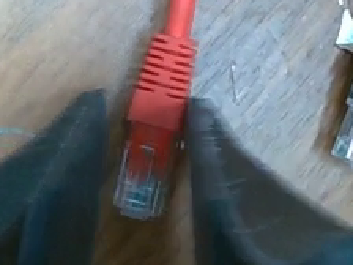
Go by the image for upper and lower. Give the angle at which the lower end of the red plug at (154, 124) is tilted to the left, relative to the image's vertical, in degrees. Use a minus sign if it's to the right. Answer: 11
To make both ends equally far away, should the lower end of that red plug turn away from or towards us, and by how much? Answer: Turn it towards us by 12°.
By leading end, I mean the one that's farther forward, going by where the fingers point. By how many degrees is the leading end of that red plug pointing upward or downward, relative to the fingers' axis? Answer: Upward by 43°.
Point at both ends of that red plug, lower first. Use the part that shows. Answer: (135, 218) and (172, 35)
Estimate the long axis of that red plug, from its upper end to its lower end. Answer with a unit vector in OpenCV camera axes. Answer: [-0.20, 0.96, 0.21]
